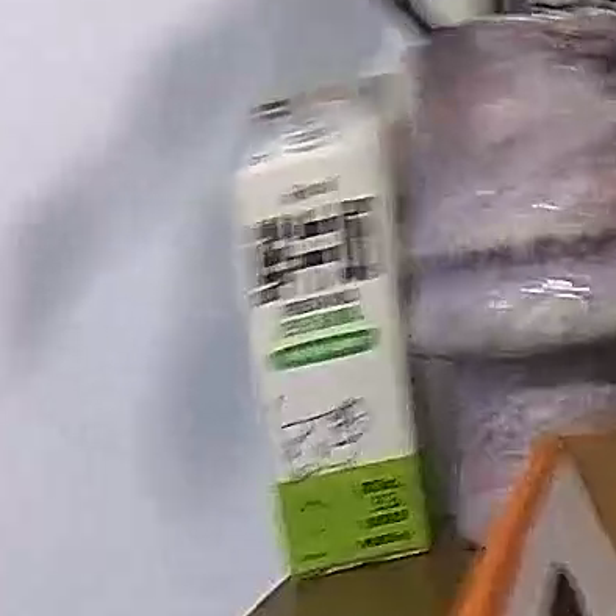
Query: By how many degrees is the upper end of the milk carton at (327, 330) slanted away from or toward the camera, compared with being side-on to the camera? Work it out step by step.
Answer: Ends: upper (305, 96); lower (369, 565)
Axis, lower to upper (right, down, forward): [-0.20, -0.98, -0.04]
Result: toward the camera by 4 degrees
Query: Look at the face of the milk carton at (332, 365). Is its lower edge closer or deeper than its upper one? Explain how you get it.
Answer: Normal (right, down, forward): [-0.25, 0.10, -0.96]
Result: deeper
